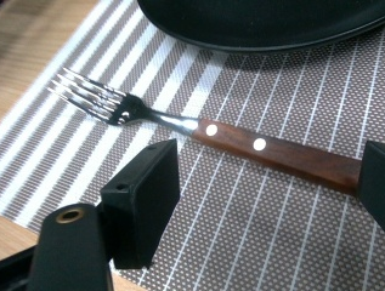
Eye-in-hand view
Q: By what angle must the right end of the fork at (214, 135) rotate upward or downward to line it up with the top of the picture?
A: turn it up by 17°
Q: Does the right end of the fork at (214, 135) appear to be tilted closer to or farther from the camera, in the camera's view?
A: closer
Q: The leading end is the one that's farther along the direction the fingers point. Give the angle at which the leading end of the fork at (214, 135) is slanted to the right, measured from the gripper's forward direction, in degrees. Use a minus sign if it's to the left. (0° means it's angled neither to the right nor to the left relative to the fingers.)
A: -60
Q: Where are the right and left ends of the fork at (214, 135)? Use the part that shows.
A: (360, 178) and (49, 85)
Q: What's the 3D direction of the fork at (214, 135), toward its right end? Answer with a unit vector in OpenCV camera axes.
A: [0.77, 0.26, -0.58]
